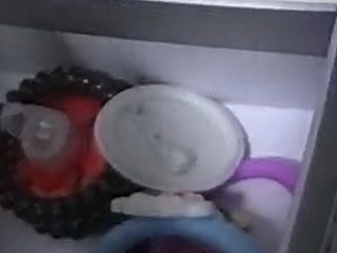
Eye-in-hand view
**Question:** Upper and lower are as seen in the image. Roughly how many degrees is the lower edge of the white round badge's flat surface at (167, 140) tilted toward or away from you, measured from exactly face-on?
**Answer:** 43° toward

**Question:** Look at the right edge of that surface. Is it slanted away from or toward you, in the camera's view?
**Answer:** Away

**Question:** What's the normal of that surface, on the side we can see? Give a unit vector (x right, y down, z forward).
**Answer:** (0.21, -0.68, -0.71)

